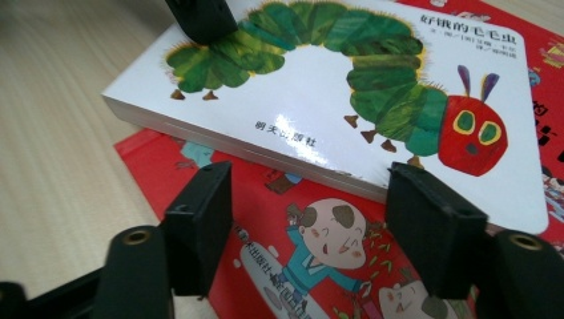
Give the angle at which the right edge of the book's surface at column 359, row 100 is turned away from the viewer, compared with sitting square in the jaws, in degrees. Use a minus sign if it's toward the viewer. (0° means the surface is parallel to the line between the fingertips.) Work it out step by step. Normal (right, down, forward): x=0.03, y=-0.53, z=-0.84
Line between the fingertips: x=1.00, y=0.01, z=0.01
Result: 1
